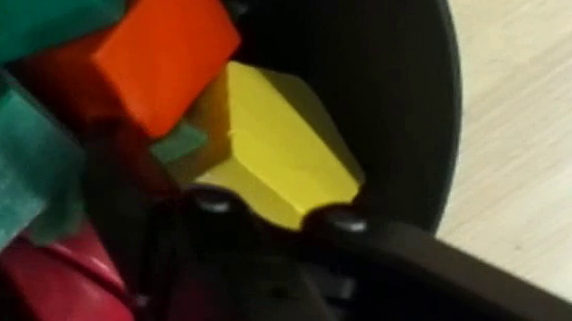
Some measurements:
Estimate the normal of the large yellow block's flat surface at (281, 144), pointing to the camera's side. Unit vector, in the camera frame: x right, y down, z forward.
x=0.79, y=-0.43, z=-0.45
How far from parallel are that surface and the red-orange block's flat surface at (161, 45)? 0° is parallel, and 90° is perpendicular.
33°
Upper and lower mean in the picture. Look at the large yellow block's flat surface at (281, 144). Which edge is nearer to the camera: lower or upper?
lower
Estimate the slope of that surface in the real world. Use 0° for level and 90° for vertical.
57°
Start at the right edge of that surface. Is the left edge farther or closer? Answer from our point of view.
closer
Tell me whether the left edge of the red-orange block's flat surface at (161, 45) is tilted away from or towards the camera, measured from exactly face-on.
towards
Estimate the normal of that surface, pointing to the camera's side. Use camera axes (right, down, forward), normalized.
x=0.75, y=0.10, z=-0.65
